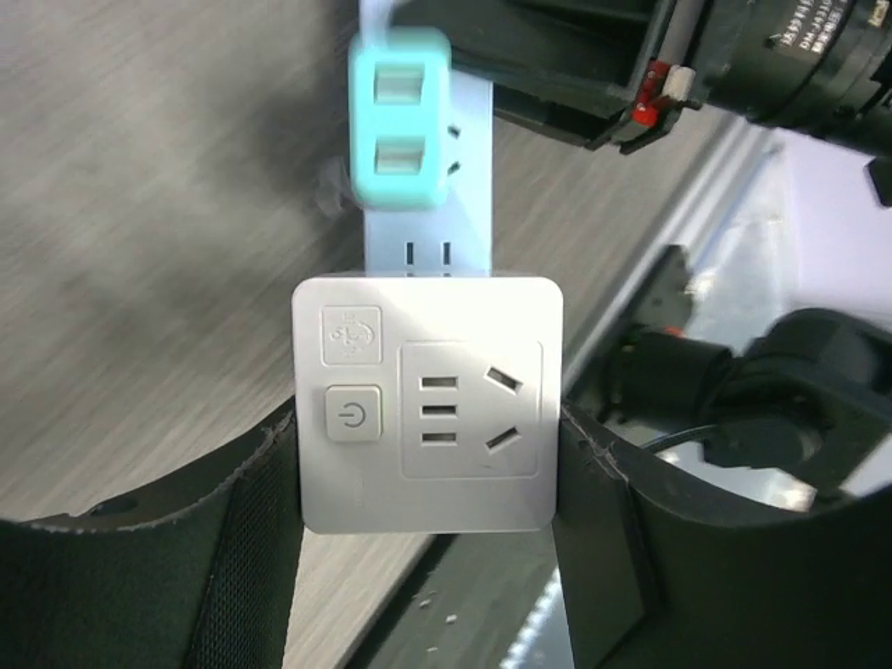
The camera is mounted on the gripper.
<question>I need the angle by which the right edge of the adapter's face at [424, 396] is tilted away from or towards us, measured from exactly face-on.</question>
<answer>0°</answer>
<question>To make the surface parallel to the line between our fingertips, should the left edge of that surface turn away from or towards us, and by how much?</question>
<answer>turn it 1° away from us</answer>
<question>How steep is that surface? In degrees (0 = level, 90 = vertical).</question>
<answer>42°</answer>
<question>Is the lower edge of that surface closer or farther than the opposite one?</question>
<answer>farther</answer>
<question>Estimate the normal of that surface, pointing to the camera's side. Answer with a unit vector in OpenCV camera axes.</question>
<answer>x=0.03, y=0.07, z=-1.00</answer>
